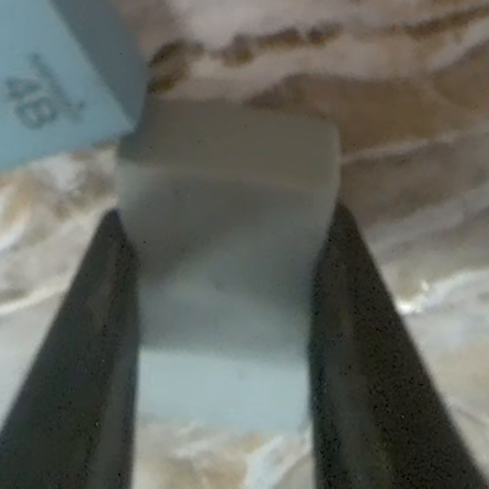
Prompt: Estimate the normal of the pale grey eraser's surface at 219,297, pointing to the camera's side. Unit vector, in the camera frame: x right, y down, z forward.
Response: [-0.09, 0.77, -0.63]

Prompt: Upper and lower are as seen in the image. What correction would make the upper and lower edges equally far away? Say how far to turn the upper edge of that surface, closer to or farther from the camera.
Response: turn it farther from the camera by 54°

